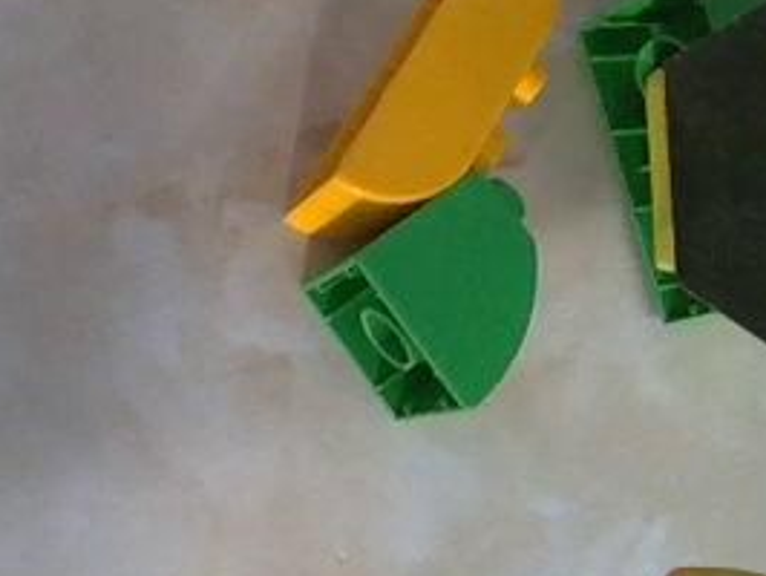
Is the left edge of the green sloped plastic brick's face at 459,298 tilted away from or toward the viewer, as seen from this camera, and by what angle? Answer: toward the viewer by 23 degrees
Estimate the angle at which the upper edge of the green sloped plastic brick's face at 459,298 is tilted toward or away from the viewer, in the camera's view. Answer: away from the viewer by 10 degrees
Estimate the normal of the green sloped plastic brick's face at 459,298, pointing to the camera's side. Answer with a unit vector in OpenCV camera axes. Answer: [0.34, -0.17, -0.93]
